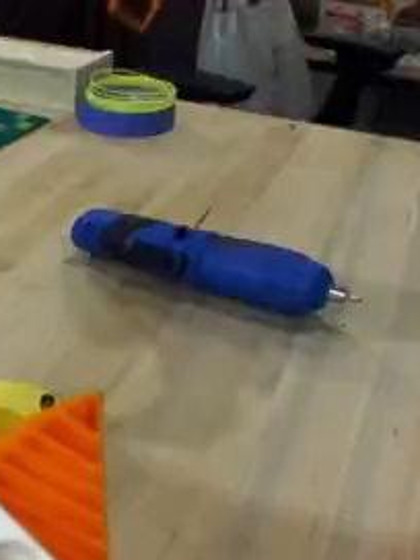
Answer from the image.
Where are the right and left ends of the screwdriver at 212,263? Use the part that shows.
358,301 and 72,226
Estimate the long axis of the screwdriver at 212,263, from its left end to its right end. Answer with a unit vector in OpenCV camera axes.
[0.92, 0.26, -0.31]
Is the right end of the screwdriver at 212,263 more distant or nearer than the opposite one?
nearer
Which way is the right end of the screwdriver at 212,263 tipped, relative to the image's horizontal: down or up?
down
